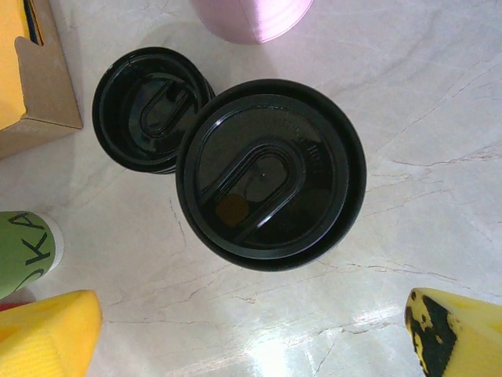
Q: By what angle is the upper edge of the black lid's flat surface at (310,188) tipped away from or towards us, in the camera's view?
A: 2° towards.
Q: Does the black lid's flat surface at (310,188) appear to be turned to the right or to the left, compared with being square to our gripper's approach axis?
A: Left.
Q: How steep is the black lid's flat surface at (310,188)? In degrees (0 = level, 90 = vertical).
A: 2°.
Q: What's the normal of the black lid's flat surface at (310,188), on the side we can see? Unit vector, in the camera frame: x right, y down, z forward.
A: [-0.16, 0.03, -0.99]
